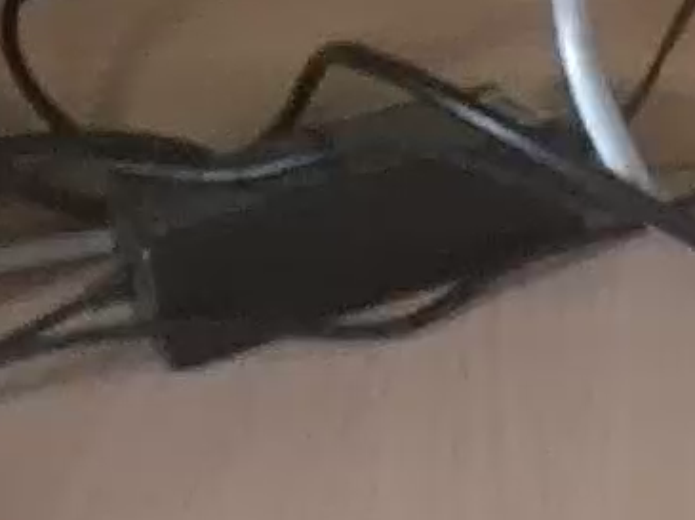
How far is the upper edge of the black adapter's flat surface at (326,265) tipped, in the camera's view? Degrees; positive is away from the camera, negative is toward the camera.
-6
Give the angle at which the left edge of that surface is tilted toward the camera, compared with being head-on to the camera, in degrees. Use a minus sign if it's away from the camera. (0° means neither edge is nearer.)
11
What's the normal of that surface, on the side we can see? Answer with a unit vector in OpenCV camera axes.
(0.20, 0.10, -0.97)
